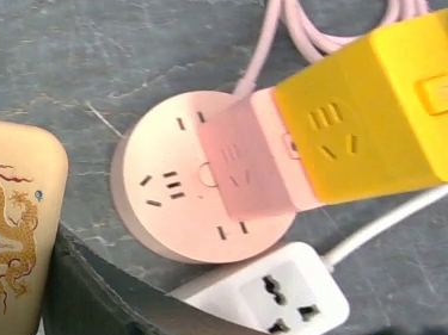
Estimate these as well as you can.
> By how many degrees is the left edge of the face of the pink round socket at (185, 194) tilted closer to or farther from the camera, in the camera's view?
closer by 21°
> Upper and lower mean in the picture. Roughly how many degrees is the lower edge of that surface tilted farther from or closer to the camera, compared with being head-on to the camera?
closer by 8°
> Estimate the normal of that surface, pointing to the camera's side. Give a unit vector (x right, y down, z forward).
x=0.41, y=-0.19, z=-0.89
